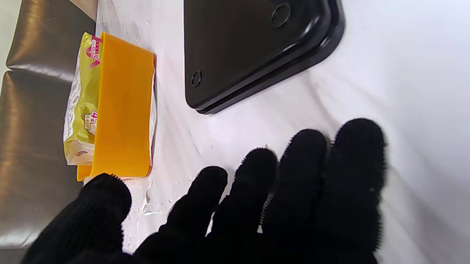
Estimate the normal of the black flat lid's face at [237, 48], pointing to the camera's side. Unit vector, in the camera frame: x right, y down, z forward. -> (-0.71, -0.13, -0.69)
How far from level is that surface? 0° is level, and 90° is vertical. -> 3°
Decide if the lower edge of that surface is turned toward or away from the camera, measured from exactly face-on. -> toward
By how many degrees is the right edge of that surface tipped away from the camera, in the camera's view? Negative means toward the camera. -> -49
